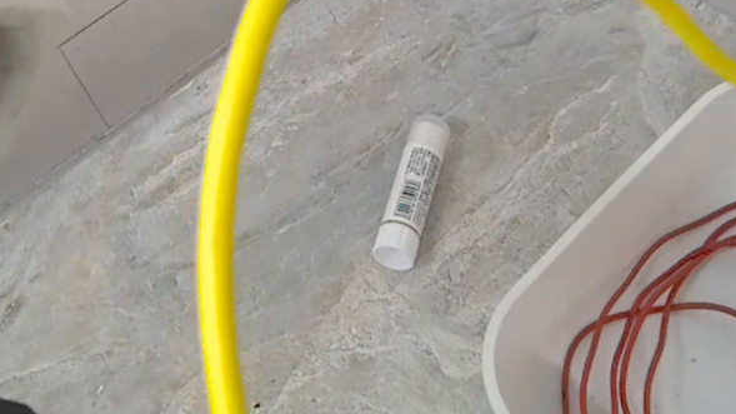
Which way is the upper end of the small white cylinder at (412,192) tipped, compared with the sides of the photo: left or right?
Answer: right
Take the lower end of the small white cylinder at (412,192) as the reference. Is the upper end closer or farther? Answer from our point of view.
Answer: farther
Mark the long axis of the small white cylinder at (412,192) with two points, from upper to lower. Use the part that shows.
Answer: (434,115) and (390,269)
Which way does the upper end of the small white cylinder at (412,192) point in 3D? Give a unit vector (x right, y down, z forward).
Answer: x=0.28, y=-0.82, z=0.50
